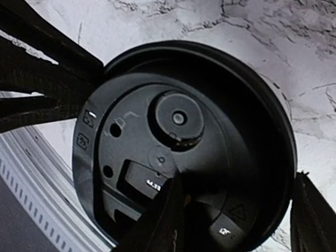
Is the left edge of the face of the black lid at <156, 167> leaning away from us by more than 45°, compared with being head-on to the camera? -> Nope
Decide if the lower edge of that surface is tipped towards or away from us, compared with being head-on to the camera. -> Away
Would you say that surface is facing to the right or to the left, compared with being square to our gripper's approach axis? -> Left
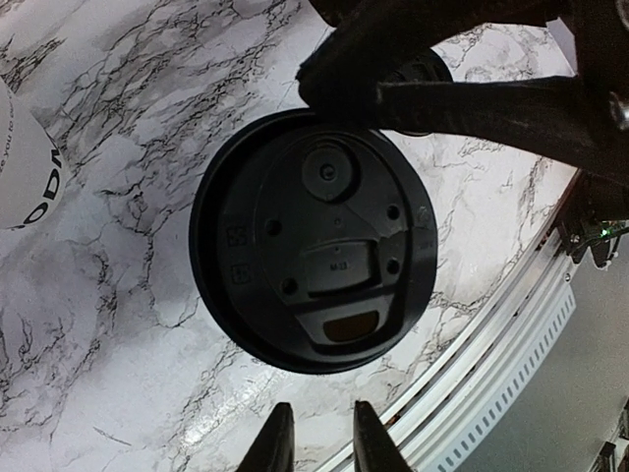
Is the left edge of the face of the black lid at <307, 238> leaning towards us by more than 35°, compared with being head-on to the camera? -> Nope
